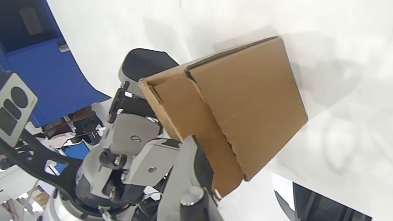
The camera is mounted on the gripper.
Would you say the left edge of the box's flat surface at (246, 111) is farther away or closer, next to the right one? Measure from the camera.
Closer
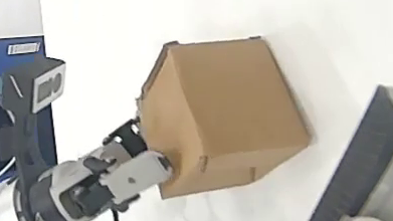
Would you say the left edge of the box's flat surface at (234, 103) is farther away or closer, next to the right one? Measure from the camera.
Closer
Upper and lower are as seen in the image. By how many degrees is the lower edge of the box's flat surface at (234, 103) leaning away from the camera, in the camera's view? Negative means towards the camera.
-26
